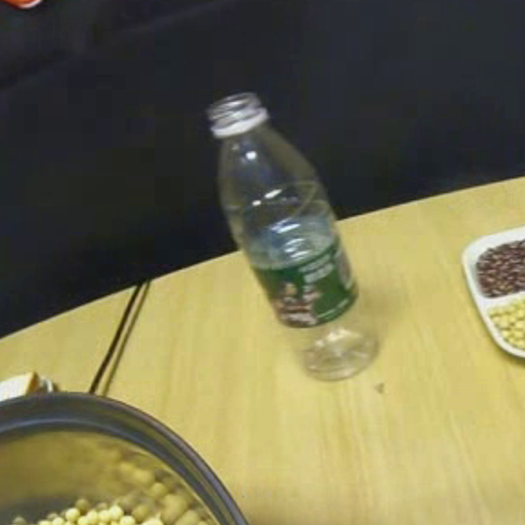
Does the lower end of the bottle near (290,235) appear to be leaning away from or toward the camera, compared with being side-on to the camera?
Away.
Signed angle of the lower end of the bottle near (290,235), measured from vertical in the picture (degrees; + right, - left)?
23
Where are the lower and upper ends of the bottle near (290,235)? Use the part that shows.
(348,376) and (232,95)
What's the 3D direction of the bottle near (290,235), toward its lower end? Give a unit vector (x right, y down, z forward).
[0.35, 0.87, 0.35]
